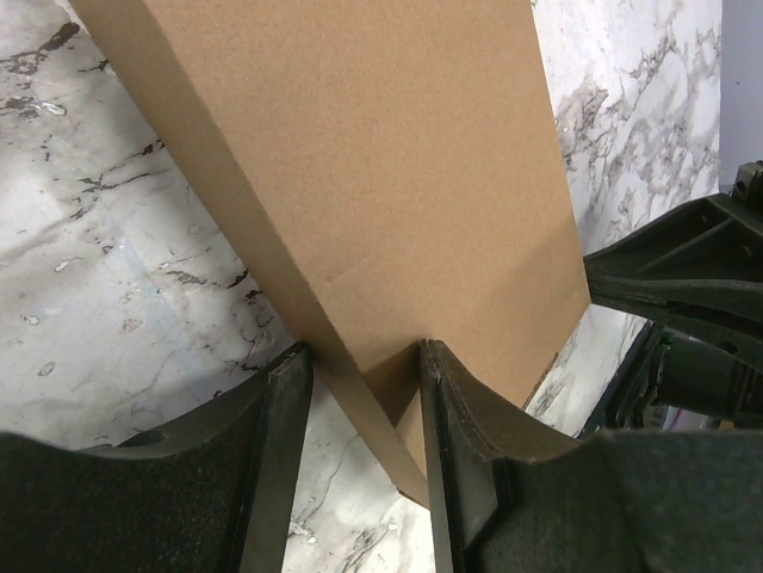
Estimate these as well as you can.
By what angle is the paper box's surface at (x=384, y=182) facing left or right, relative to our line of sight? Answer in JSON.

{"direction": "right", "degrees": 43}

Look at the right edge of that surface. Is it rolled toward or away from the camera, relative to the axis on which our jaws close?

away

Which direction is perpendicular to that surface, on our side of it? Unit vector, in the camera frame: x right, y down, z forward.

(0.68, 0.13, -0.72)

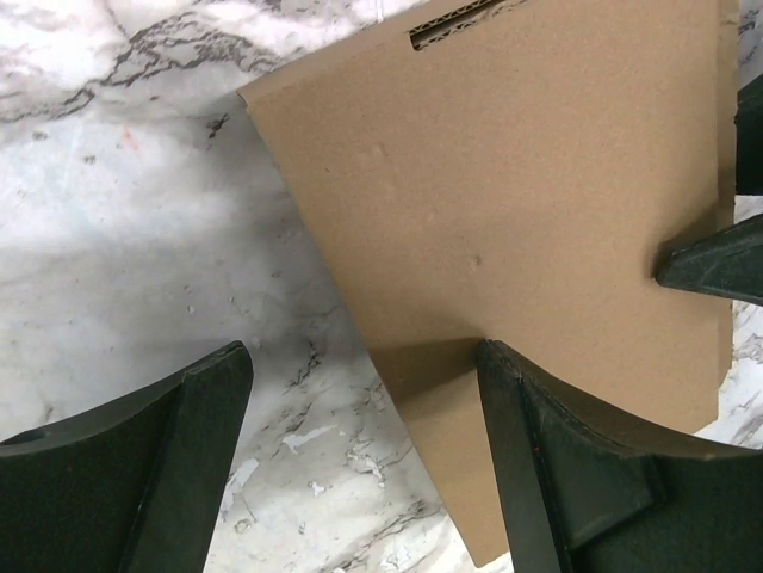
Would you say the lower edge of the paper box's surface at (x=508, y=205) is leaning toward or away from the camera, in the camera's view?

away

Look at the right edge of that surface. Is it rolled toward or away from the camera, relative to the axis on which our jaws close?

away

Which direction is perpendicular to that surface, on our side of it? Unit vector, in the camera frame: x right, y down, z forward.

(0.30, 0.37, -0.88)

